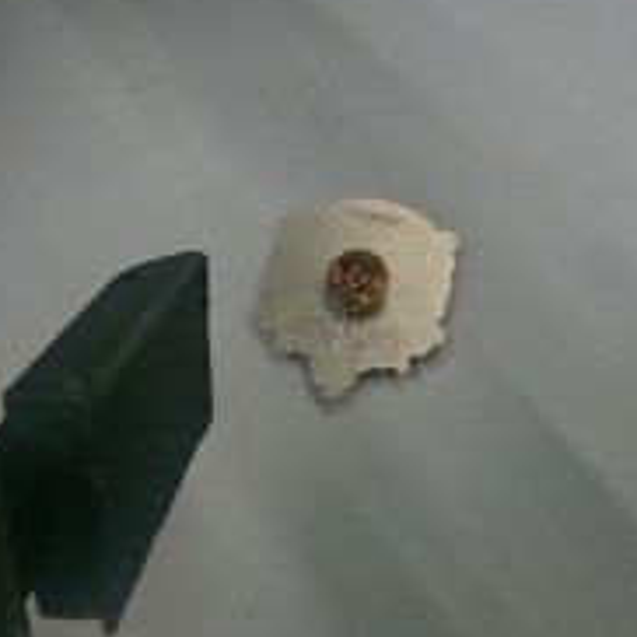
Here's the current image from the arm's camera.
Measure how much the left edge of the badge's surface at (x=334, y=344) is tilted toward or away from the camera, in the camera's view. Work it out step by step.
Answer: Normal (right, down, forward): [-0.09, -0.46, -0.88]
Result: 5° away
